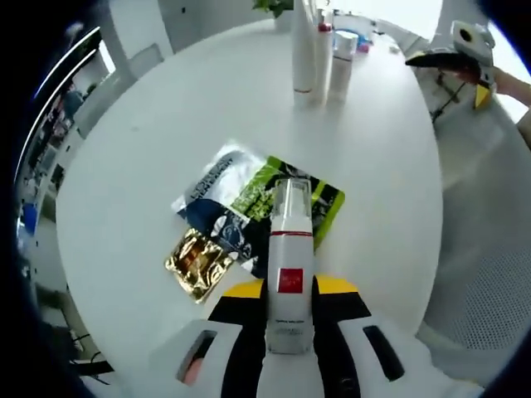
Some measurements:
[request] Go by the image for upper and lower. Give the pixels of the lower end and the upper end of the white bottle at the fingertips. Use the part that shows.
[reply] x=287, y=354 and x=294, y=178
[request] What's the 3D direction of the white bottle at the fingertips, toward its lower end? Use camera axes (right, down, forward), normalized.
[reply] x=-0.10, y=0.84, z=-0.53
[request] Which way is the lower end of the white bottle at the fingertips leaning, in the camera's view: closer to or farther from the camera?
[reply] closer
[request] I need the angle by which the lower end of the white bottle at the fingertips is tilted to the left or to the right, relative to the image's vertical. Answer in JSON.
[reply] {"direction": "left", "degrees": 2}
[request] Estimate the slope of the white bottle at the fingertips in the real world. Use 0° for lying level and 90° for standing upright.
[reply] 8°
